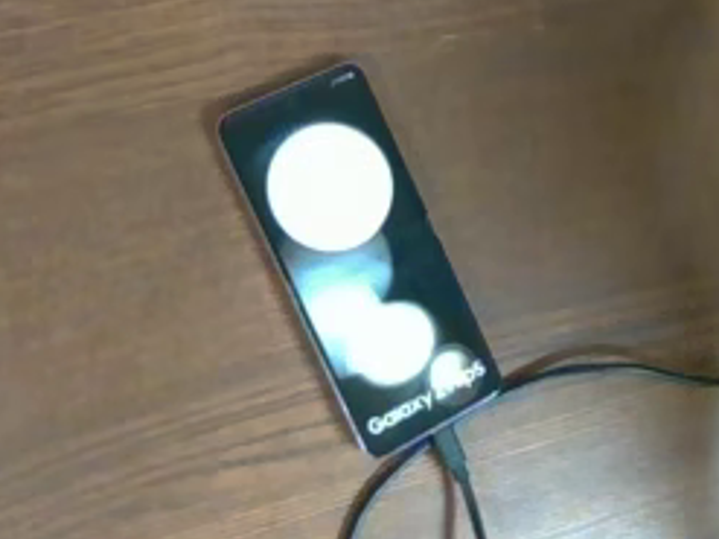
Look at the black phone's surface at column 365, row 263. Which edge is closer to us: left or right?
Left
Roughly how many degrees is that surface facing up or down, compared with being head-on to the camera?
0 deg
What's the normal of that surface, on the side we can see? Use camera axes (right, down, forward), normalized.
[0.24, 0.01, -0.97]
